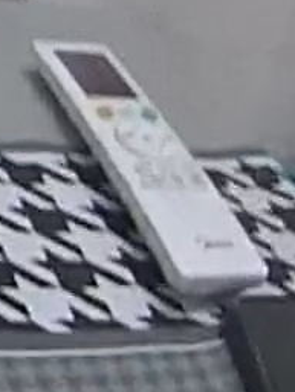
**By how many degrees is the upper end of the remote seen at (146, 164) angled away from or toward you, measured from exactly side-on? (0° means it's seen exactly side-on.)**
49° away

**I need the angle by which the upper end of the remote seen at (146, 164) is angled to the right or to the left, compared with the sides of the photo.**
32° left

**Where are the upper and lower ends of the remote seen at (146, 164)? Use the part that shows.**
(53, 25) and (228, 308)

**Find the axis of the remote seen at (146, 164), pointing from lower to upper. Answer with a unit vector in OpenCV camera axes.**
(-0.39, -0.58, 0.72)

